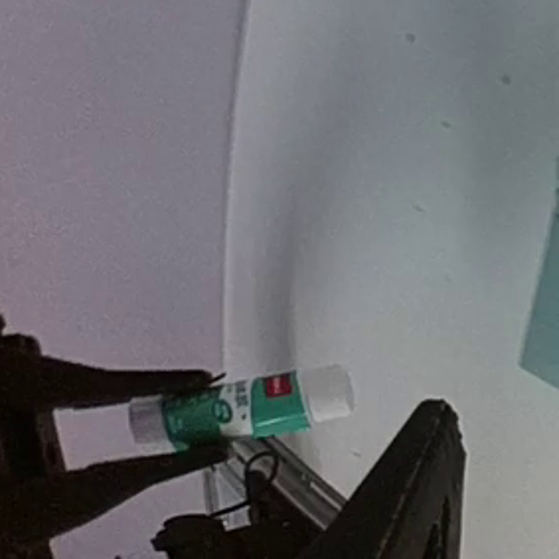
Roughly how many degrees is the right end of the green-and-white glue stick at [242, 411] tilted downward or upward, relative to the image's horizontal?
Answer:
upward by 11°
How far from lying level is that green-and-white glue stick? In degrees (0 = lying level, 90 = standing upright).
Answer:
58°
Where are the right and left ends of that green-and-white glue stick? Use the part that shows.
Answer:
[352, 387] and [131, 430]
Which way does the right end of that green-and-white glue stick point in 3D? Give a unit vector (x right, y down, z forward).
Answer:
[0.97, -0.21, -0.07]
